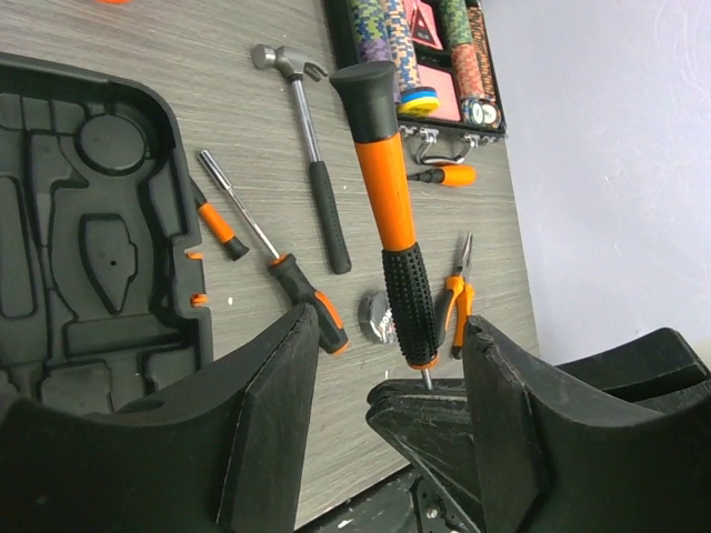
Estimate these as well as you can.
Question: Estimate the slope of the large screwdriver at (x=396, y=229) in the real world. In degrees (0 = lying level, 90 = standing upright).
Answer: 20°

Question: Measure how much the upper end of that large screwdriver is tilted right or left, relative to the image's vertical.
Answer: left by 11°

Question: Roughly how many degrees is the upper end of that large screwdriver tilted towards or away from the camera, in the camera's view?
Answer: towards by 31°

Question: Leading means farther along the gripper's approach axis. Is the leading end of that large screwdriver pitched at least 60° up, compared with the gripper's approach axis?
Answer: yep

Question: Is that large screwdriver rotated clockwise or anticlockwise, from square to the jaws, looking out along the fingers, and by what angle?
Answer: anticlockwise by 10°

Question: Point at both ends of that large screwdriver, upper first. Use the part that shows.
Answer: (x=363, y=63) and (x=427, y=388)

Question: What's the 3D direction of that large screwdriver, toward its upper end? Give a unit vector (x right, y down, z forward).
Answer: x=-0.22, y=-0.83, z=-0.51

